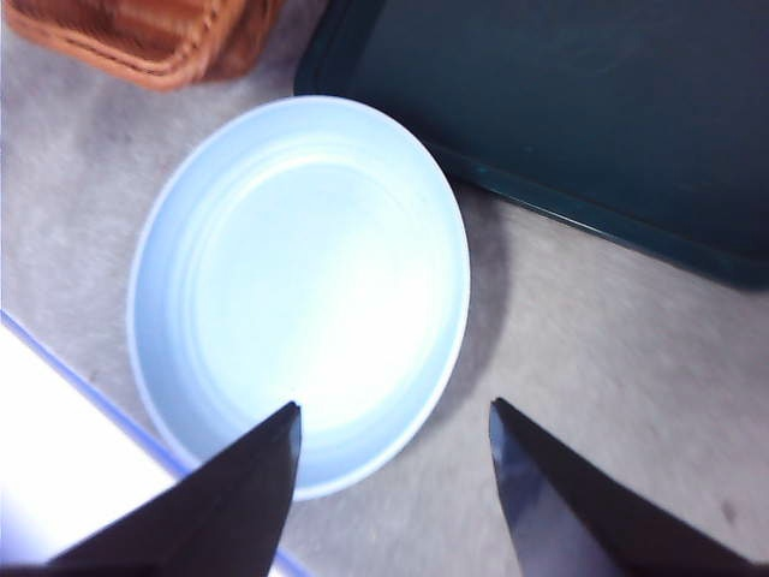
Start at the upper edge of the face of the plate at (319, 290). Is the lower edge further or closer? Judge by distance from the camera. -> closer
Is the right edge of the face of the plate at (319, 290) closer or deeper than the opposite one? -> closer
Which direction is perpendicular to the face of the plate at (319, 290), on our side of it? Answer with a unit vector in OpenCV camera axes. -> [-0.41, -0.16, -0.90]
